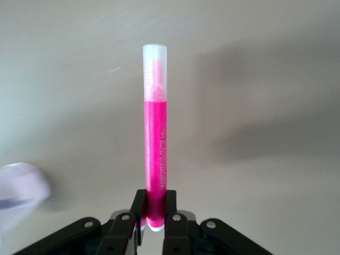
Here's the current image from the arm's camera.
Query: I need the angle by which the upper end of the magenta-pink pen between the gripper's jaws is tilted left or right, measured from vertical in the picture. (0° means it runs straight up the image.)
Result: 0°
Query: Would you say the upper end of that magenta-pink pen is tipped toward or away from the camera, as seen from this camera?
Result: toward
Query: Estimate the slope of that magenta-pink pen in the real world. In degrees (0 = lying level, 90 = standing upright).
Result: 12°
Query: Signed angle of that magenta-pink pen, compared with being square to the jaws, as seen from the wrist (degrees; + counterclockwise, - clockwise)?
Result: -1
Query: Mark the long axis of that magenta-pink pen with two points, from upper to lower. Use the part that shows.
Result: (155, 44) and (156, 230)
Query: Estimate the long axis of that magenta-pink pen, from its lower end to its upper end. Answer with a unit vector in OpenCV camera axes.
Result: (0.01, -0.98, -0.19)
